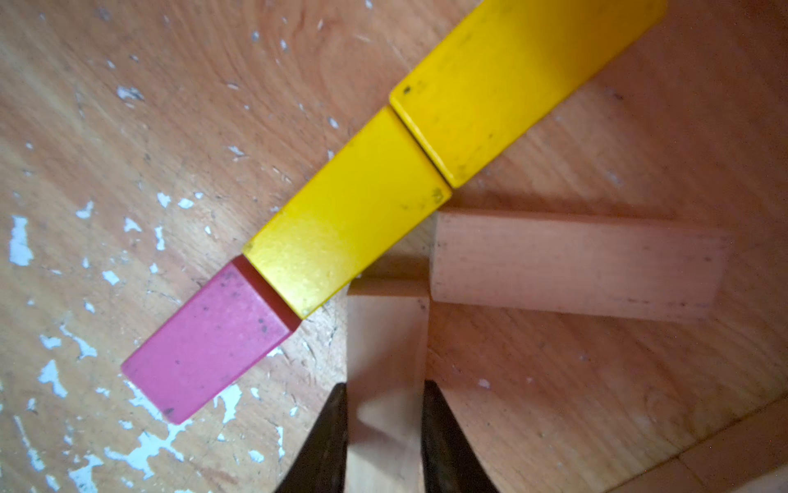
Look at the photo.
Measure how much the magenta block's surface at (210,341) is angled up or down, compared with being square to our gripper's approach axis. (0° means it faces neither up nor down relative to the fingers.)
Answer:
up by 13°
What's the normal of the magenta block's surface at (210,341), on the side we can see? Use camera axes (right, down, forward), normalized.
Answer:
(-0.07, 0.25, -0.97)
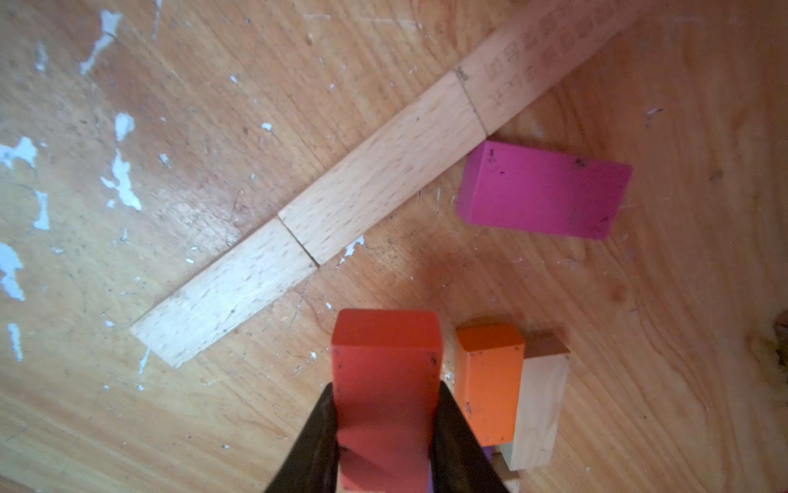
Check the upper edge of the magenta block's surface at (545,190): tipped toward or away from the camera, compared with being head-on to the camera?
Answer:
toward
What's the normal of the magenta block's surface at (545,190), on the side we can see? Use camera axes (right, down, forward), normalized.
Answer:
(0.12, 0.35, -0.93)
